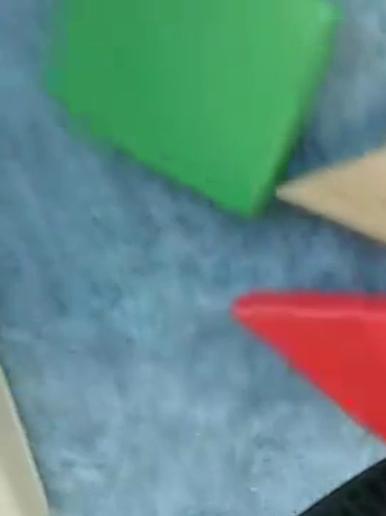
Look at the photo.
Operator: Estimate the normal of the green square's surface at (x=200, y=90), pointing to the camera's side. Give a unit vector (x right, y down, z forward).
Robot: x=-0.41, y=0.35, z=-0.84
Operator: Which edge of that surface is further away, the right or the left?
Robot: Left
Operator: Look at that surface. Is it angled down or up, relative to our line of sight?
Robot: Down
